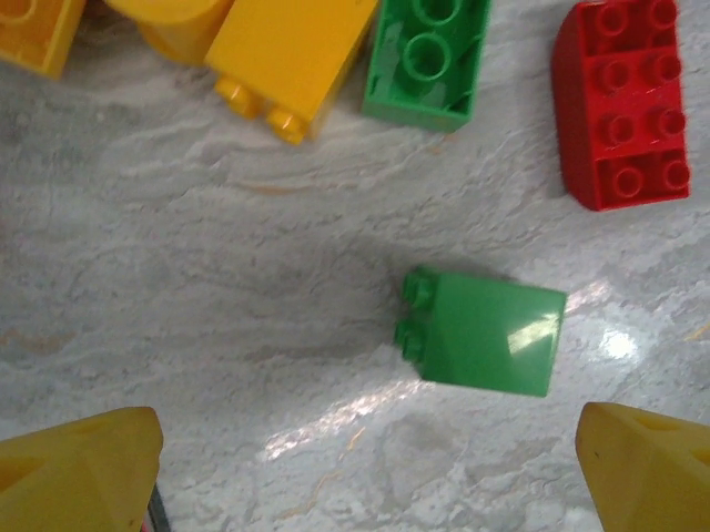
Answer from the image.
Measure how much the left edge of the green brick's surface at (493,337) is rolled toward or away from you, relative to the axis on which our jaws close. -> toward me by 3°
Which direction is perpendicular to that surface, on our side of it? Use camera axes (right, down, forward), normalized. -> (0.02, 0.06, -1.00)
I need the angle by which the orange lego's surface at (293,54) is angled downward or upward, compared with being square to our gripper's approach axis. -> upward by 19°
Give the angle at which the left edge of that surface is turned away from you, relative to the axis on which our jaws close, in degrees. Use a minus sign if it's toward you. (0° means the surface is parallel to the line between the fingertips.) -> -5
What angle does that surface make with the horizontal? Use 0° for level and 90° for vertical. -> 2°
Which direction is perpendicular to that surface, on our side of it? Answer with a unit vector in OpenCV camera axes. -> (0.06, 0.12, -0.99)
